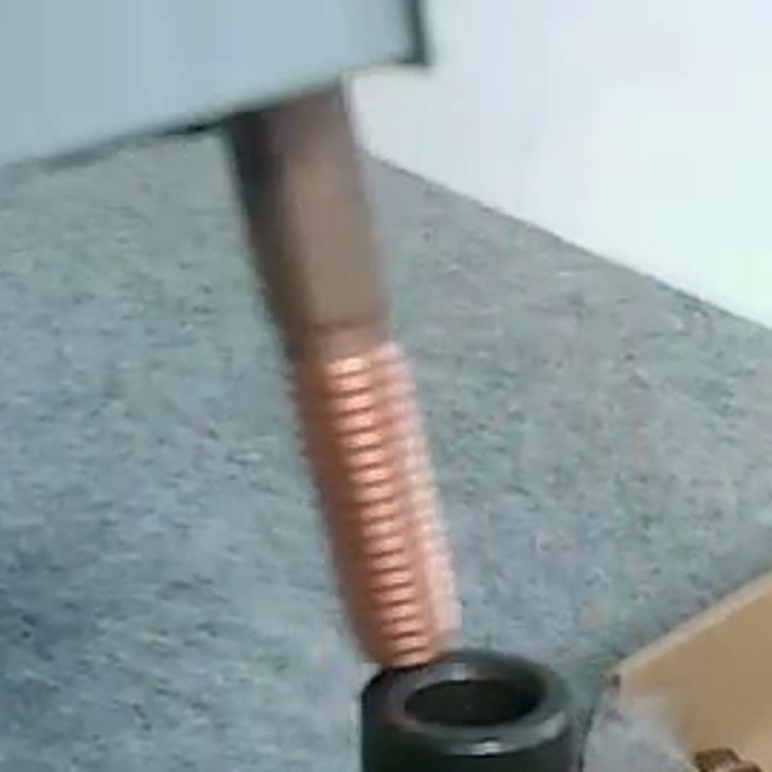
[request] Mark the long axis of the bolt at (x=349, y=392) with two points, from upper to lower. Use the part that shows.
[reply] (x=291, y=97) and (x=403, y=665)
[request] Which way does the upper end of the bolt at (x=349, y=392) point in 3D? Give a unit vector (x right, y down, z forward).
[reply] [-0.18, -0.98, -0.12]
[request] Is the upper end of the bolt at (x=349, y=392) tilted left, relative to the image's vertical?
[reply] yes
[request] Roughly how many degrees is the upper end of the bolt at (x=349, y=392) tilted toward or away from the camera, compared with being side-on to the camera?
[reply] toward by 7°
